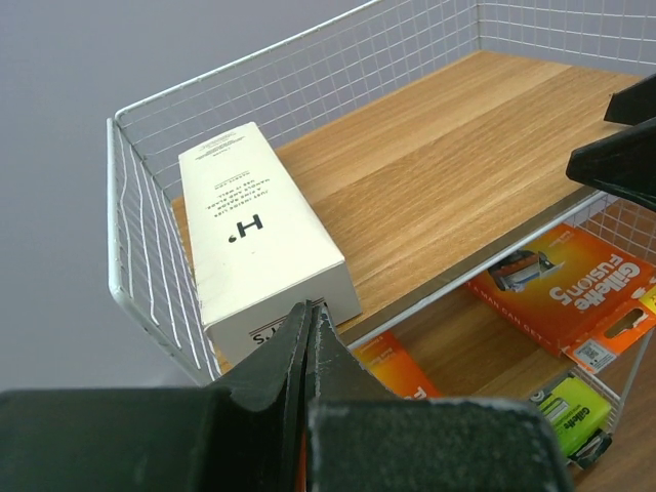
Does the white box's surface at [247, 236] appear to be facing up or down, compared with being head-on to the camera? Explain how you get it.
Normal (right, down, forward): x=-0.26, y=-0.73, z=-0.63
Result: up
